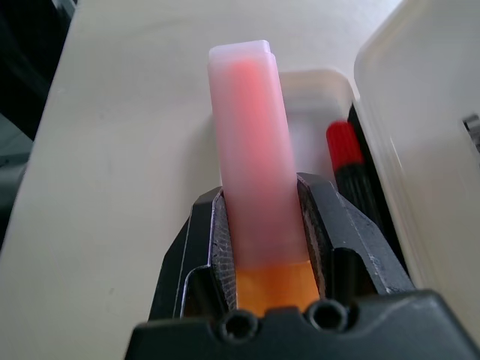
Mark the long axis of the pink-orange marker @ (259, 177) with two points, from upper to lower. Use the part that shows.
(241, 42) and (277, 312)
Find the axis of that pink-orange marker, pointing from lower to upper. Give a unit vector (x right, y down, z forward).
(-0.12, -0.98, 0.13)
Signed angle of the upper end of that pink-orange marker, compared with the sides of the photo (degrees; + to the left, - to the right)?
8
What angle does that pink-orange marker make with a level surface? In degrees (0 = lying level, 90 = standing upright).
20°.
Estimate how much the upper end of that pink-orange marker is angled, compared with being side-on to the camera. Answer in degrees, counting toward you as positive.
-9
